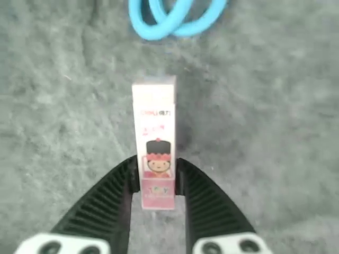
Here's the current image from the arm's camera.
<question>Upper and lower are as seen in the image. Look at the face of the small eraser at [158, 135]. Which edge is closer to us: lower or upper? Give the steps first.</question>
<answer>Normal (right, down, forward): x=0.00, y=0.47, z=-0.88
Result: Upper</answer>
